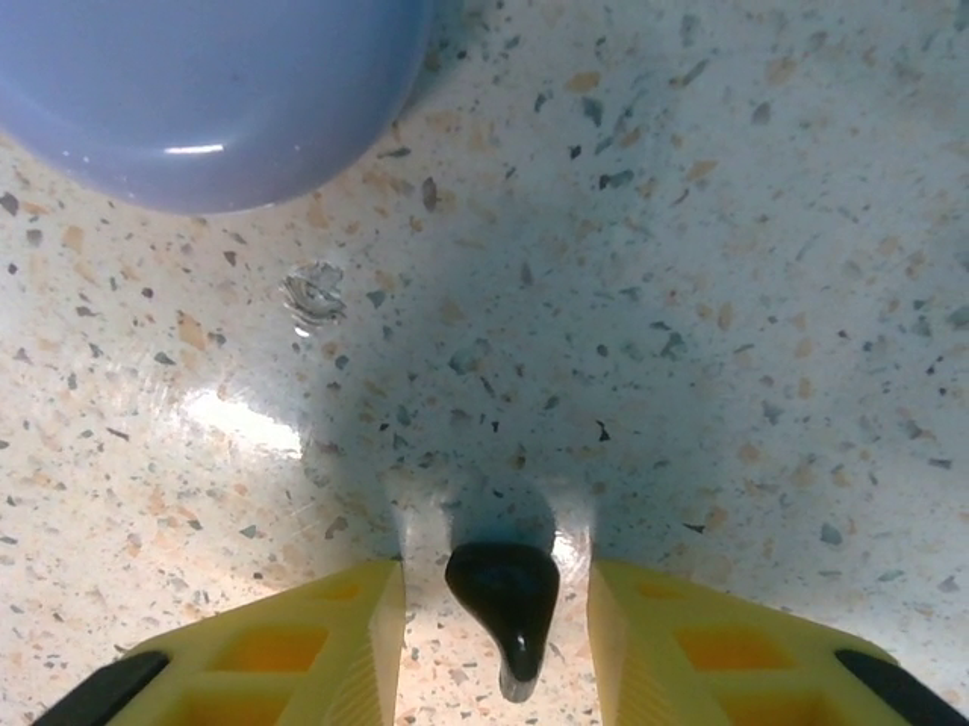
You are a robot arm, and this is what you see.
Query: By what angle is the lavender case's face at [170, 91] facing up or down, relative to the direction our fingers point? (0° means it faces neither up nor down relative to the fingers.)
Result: 1° down.
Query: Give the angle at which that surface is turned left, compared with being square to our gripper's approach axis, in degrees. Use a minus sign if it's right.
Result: 1
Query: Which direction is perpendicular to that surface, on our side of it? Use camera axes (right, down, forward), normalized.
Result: (-0.03, 0.45, -0.89)
